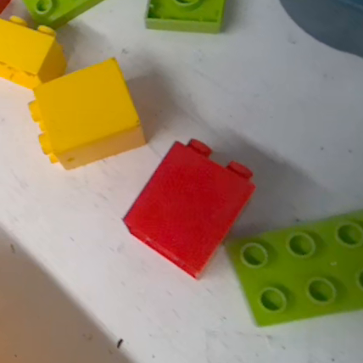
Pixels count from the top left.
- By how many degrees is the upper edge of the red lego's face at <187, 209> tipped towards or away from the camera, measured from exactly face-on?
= away by 10 degrees
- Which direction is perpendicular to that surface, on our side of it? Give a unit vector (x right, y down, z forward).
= x=0.00, y=-0.21, z=-0.98
